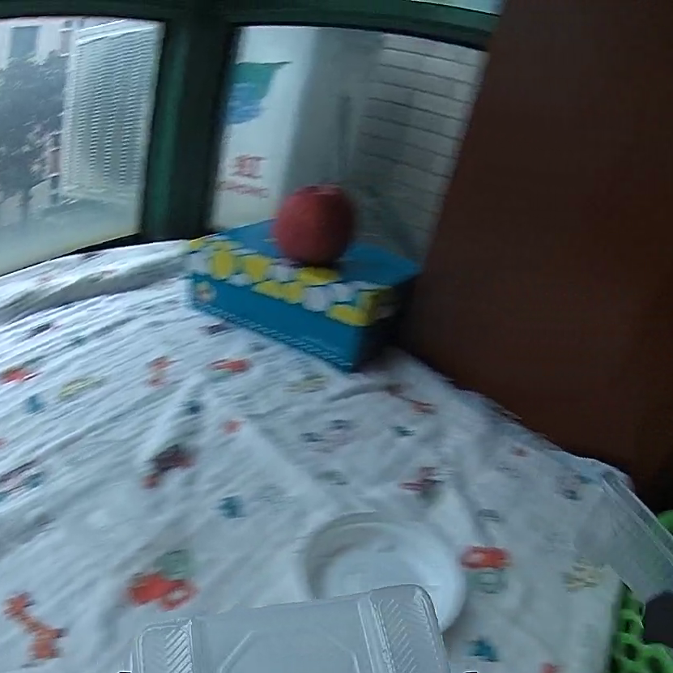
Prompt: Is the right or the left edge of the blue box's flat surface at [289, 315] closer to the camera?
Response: the right edge

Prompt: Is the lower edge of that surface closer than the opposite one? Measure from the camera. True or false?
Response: false

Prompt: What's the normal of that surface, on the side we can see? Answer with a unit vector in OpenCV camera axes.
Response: [-0.52, 0.37, -0.77]

